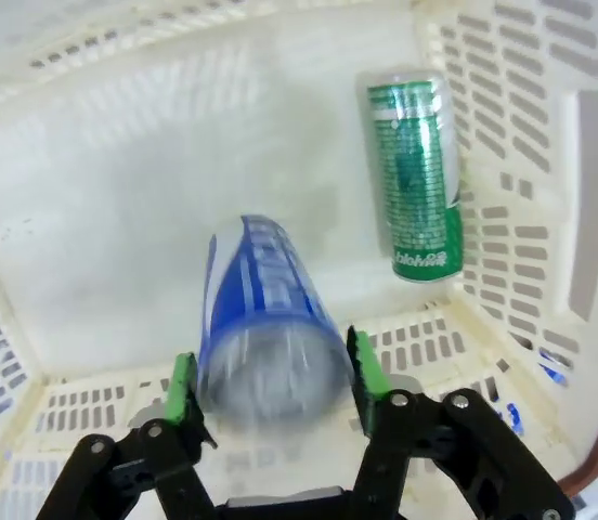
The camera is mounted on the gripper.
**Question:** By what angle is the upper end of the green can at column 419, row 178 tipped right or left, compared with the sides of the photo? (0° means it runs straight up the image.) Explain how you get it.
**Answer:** Ends: upper column 401, row 77; lower column 428, row 280
Result: 7 degrees left

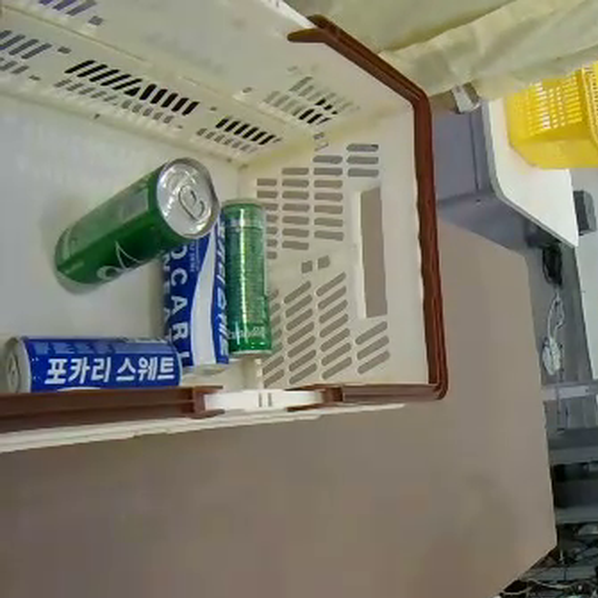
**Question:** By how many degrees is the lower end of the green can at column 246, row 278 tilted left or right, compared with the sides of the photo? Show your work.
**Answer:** Ends: lower column 251, row 356; upper column 244, row 199
Result: 2 degrees right

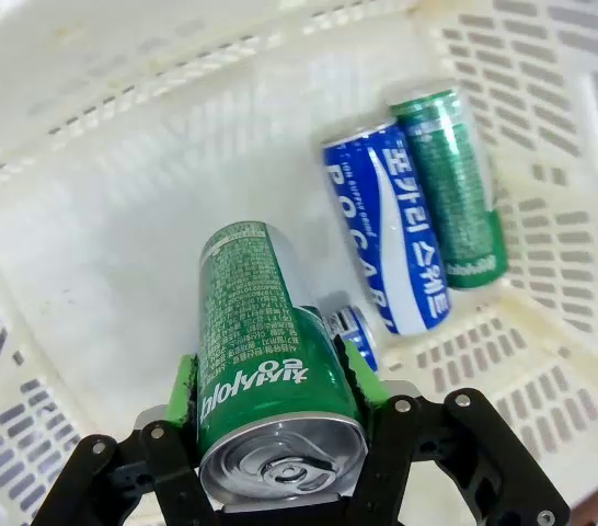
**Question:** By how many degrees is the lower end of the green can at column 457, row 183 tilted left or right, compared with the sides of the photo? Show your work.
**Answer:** Ends: lower column 481, row 285; upper column 422, row 84
Result: 16 degrees right

